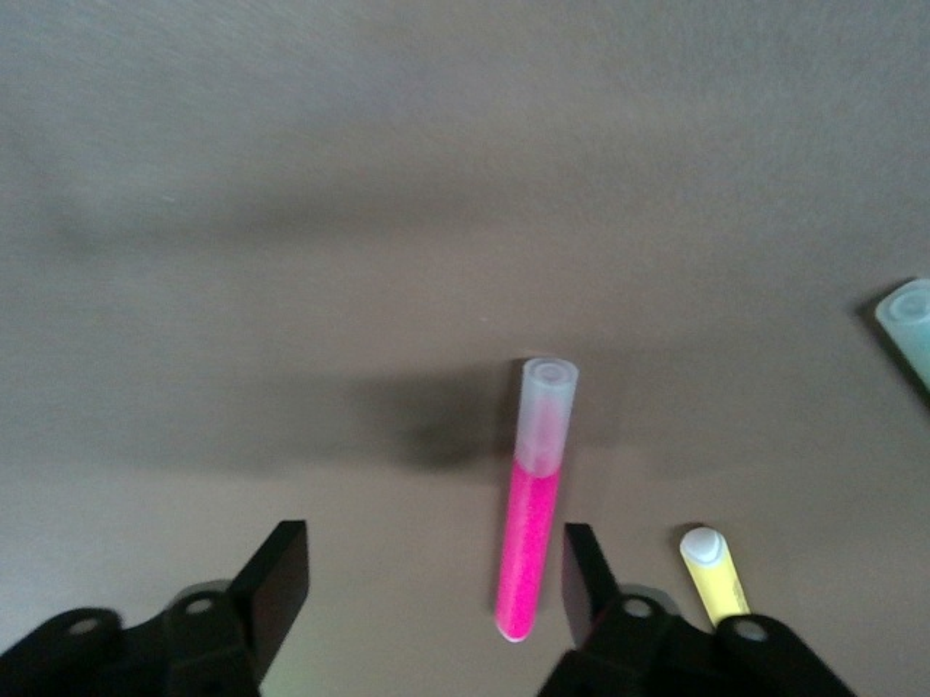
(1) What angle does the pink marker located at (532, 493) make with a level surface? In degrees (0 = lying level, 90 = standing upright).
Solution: 0°
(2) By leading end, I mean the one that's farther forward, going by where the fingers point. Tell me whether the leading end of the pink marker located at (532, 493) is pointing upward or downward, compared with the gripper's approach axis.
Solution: downward
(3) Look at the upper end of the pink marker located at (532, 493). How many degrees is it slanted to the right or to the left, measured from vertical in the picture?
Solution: to the right by 8°
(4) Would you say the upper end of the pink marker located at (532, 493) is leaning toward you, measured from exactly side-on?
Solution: yes
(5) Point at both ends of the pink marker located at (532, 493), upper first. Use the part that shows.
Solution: (550, 358) and (511, 642)
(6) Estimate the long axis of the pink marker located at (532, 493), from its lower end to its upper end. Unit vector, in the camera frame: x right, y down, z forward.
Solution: x=0.03, y=-0.84, z=-0.54
